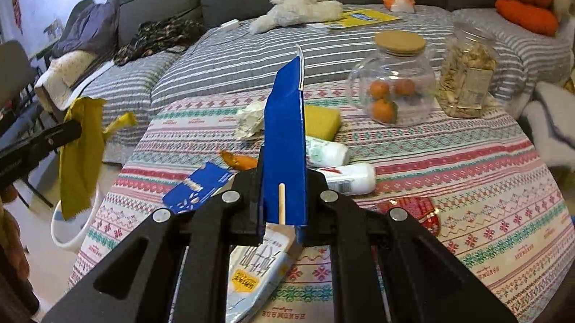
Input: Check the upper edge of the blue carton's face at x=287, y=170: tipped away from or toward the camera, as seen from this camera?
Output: away from the camera
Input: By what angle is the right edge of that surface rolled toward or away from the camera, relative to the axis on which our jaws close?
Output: 30° toward the camera
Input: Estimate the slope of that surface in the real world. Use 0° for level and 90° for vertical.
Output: 32°
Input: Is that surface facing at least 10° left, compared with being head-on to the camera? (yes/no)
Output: yes
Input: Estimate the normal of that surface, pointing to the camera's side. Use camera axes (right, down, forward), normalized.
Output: [-0.46, -0.18, -0.87]
